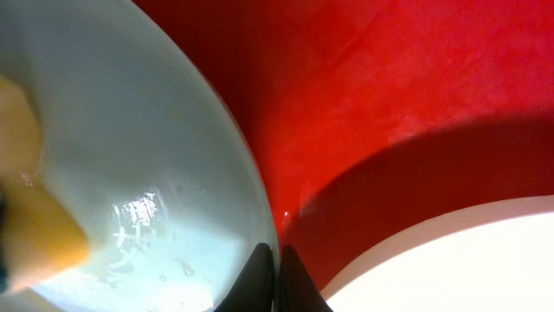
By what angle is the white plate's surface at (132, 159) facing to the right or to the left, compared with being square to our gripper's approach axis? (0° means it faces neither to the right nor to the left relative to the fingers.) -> 6° left
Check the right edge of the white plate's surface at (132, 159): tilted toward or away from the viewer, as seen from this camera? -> Toward
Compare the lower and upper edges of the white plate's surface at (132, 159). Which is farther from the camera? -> Lower
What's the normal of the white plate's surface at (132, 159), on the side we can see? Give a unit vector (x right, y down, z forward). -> (-0.11, 0.34, -0.94)
